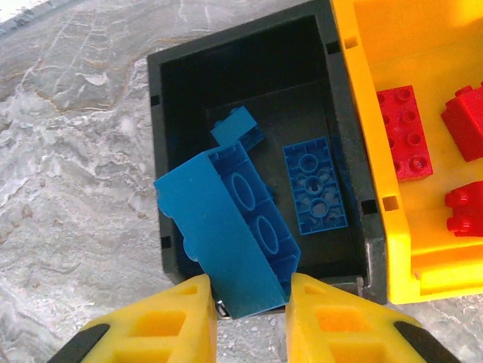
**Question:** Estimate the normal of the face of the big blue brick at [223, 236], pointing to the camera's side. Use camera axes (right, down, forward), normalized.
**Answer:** (-0.17, 0.04, -0.98)

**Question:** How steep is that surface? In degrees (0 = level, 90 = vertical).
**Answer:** 14°

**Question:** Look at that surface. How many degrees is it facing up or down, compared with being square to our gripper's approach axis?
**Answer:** Up by 23°

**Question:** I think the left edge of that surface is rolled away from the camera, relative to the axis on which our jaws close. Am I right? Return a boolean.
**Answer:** True

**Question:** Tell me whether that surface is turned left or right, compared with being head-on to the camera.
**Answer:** Left

